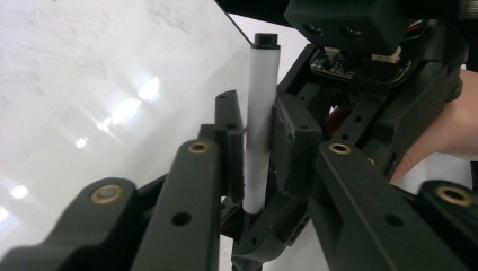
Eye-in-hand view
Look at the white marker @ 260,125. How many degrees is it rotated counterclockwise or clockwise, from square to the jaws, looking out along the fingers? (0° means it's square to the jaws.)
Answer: CW by 3 degrees
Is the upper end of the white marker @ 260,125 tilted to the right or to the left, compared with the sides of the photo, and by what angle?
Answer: right by 4 degrees
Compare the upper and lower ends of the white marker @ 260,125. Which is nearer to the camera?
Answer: upper
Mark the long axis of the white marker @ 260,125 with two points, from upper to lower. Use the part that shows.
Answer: 267,33 and 253,213
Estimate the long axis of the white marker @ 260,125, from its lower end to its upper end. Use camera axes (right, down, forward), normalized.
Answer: (0.05, -0.96, -0.27)
